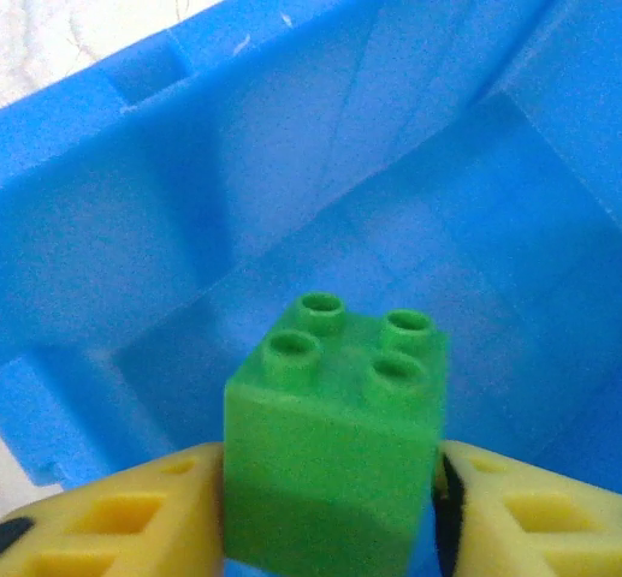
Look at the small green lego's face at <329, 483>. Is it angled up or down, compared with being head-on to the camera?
Down.
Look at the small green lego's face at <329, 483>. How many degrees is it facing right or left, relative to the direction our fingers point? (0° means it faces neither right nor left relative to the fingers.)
11° left.
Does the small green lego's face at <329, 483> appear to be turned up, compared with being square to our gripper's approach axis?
Yes.
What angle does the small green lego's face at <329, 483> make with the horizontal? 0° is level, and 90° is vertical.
36°.
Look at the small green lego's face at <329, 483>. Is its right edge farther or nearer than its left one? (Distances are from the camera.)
Nearer.
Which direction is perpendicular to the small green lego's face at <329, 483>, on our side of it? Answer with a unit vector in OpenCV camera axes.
(-0.21, 0.29, -0.93)
